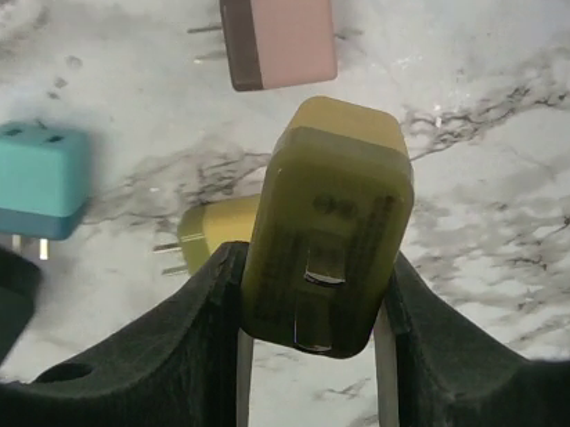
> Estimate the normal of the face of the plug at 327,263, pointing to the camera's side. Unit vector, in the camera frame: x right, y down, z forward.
(-0.14, 0.38, -0.92)
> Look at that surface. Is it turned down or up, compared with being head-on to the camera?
Down.
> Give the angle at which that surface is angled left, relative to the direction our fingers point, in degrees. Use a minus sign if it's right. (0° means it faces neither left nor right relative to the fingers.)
4
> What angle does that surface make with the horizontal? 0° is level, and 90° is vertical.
6°.
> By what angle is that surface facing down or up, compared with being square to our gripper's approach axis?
Up by 31°.
